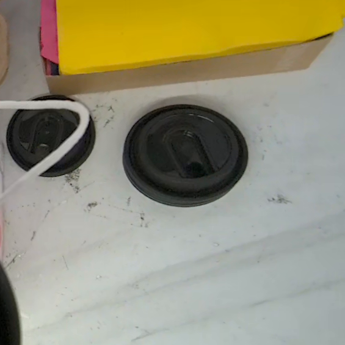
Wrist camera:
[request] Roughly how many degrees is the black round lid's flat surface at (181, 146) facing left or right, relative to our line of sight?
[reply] 11 deg right
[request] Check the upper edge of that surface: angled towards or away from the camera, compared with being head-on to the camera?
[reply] Away
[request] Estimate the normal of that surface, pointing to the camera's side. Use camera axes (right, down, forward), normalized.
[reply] [0.18, -0.25, -0.95]
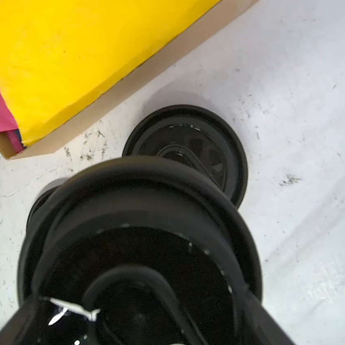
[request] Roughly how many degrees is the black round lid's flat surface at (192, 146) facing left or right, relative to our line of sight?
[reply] 3 deg left
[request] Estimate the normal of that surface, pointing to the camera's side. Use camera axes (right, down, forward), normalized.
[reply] [-0.13, 0.06, -0.99]
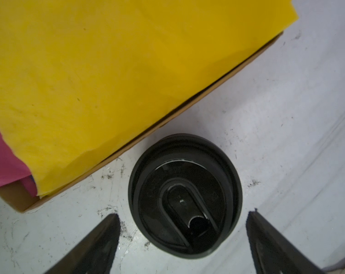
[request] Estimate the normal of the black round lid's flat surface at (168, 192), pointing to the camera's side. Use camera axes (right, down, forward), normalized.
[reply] [-0.11, 0.18, -0.98]
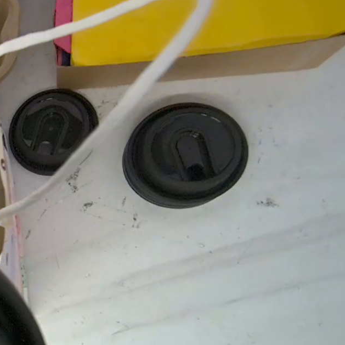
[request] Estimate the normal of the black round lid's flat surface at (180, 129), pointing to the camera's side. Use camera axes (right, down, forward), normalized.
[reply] [0.25, -0.25, -0.93]
